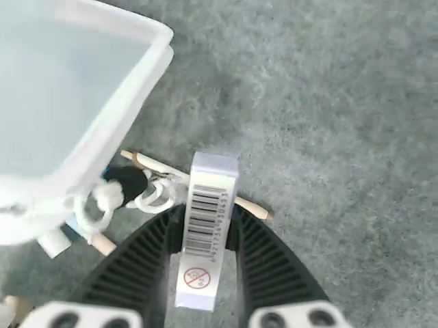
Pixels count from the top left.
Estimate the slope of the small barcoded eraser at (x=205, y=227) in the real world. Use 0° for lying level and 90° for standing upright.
16 deg
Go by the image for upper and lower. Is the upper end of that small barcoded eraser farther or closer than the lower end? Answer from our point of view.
closer
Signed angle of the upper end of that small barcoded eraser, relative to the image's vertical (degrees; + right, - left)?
10
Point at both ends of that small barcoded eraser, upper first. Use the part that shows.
(x=217, y=154) and (x=191, y=309)
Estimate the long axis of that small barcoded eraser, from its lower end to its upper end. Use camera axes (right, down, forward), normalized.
[0.16, -0.92, -0.35]
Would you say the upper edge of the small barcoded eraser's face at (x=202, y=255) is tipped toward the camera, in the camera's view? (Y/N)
Y
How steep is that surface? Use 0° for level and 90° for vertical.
14 deg
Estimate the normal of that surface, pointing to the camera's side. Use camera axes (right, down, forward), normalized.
[-0.06, 0.31, -0.95]
